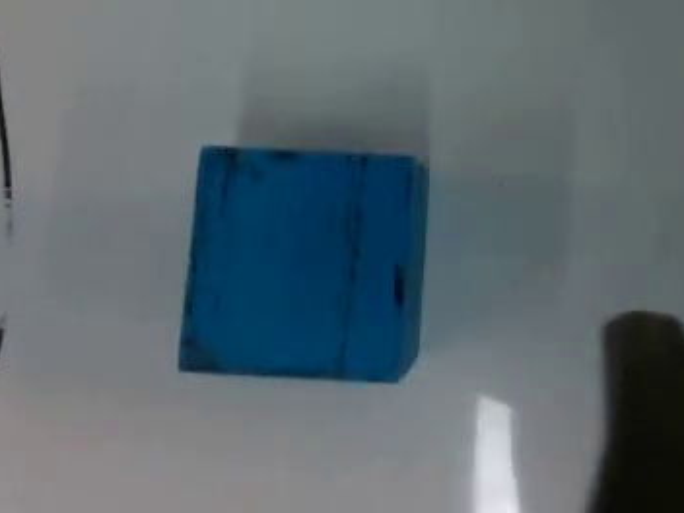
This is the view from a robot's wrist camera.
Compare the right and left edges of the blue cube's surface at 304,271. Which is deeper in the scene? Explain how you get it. Normal (right, down, forward): [-0.14, 0.00, -0.99]
Result: The left edge
